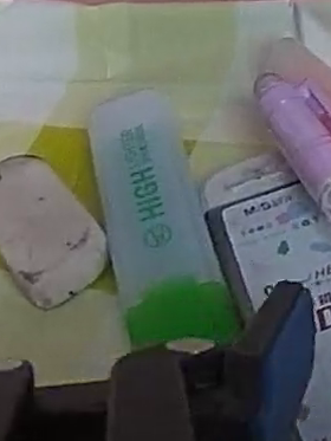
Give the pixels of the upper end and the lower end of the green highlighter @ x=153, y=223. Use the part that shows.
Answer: x=124, y=95 and x=187, y=349
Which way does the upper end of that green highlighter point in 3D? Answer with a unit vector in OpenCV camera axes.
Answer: (-0.17, -0.66, 0.73)
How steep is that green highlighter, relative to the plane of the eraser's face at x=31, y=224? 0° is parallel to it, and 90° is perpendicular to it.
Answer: 0 degrees
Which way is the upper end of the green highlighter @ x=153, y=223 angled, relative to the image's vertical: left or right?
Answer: left
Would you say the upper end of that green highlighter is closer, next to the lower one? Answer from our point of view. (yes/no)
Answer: no
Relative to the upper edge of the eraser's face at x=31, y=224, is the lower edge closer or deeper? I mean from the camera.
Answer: closer
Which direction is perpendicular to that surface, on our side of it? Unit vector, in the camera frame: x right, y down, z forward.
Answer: (-0.33, -0.66, -0.67)
